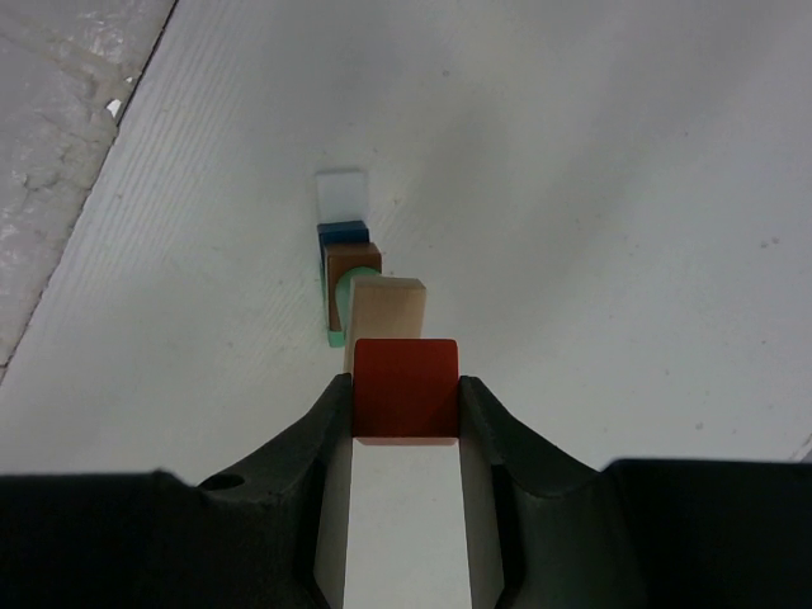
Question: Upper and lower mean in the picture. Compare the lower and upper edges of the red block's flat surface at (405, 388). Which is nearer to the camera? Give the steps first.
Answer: Normal (right, down, forward): x=0.03, y=-0.31, z=-0.95
Result: Lower.

